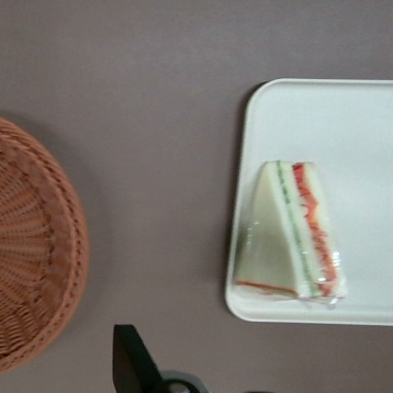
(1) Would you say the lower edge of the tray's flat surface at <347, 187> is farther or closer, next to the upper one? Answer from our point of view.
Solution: Farther.
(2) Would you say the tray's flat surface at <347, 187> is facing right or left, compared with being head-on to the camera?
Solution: Right.
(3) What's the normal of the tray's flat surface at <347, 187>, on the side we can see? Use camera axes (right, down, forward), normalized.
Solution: x=0.30, y=0.22, z=-0.93
